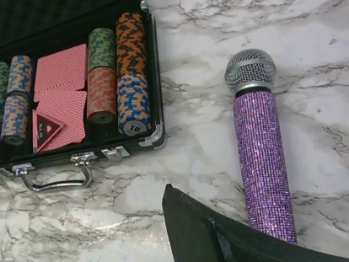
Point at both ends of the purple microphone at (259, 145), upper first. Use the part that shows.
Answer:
(246, 49) and (271, 243)
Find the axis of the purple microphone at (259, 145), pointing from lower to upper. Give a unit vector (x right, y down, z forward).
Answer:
[-0.05, -0.92, 0.38]
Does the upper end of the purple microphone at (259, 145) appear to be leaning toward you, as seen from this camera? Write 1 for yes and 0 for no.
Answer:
0
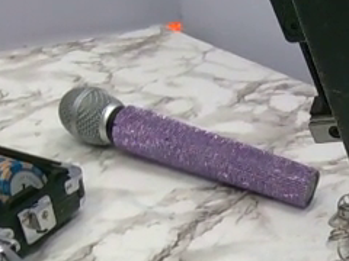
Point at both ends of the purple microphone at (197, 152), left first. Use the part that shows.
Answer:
(59, 105) and (314, 191)
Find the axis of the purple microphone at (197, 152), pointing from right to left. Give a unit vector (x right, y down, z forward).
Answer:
[-0.85, -0.27, 0.45]
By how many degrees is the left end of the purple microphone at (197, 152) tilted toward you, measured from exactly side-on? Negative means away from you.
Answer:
-25
